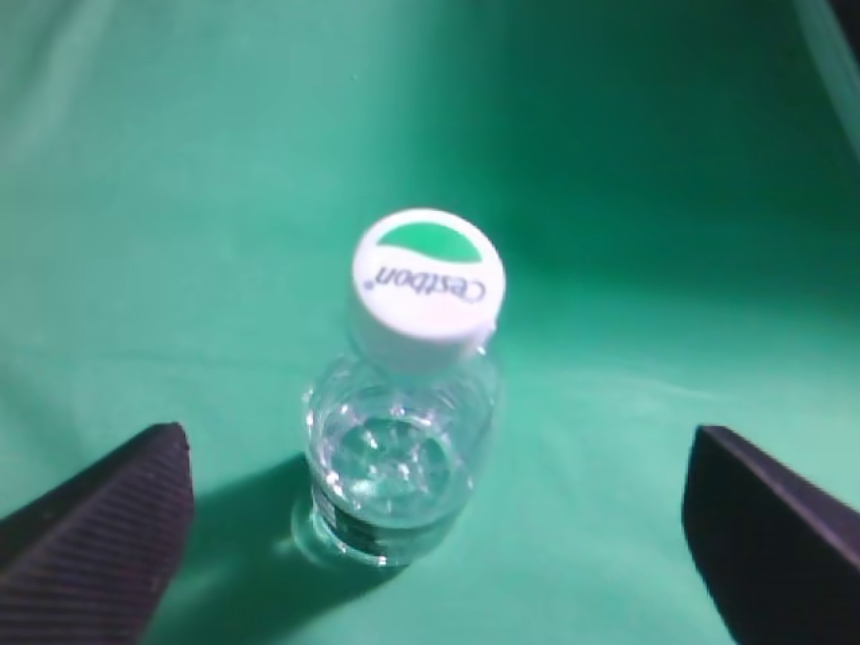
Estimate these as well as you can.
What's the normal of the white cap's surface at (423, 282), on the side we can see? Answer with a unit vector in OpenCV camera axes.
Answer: x=0.09, y=-0.47, z=-0.88
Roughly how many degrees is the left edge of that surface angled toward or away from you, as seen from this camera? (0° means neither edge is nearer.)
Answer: toward by 6 deg
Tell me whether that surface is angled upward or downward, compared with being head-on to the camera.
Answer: up
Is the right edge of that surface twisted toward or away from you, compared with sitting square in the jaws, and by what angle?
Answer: away by 5 deg
